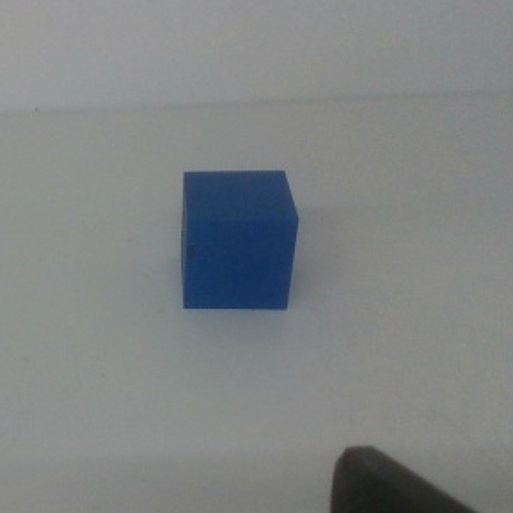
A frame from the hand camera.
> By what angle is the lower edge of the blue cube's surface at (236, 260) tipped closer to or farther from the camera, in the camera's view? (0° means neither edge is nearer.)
35° farther from the camera.
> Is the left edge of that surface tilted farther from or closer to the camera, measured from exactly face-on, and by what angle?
4° closer to the camera.
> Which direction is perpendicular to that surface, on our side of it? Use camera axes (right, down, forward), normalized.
x=0.08, y=0.57, z=-0.81
